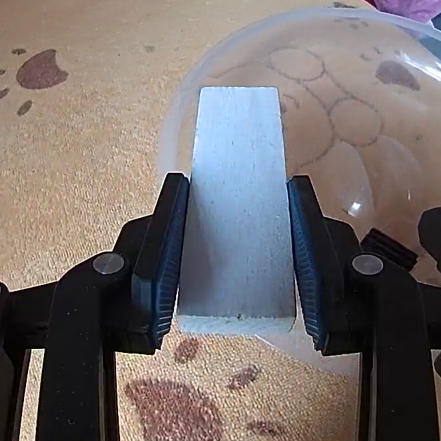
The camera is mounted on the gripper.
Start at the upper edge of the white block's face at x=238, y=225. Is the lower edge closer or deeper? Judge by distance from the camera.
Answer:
Closer.
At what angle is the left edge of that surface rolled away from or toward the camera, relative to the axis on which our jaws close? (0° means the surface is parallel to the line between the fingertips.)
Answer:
0 degrees.
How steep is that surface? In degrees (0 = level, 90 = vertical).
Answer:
2 degrees.
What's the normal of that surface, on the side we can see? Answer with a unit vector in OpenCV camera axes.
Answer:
x=-0.01, y=-0.48, z=-0.88
